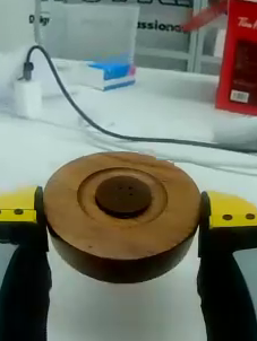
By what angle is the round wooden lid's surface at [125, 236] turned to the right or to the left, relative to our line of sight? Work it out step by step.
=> Normal (right, down, forward): x=0.03, y=-0.69, z=-0.73
Result: To the right by 1 degree.
